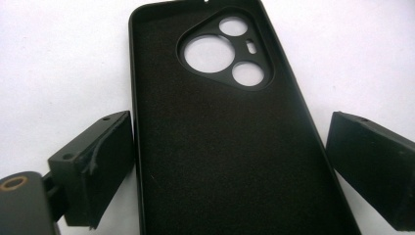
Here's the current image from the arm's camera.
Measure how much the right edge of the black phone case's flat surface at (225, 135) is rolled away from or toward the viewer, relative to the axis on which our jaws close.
away by 1 deg

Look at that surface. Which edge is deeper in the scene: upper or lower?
upper

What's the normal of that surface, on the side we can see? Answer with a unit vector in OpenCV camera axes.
(0.02, -0.46, -0.89)

